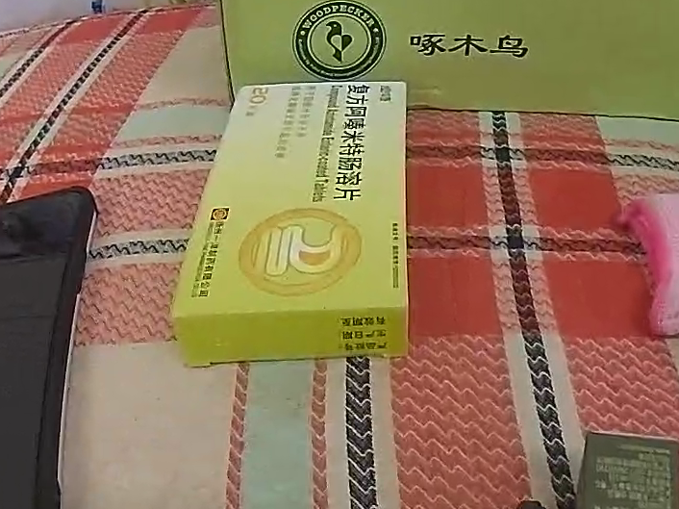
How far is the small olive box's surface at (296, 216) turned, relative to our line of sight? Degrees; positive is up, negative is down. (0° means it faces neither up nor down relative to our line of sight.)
51
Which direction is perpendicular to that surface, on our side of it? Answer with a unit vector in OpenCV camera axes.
(-0.07, -0.73, -0.68)
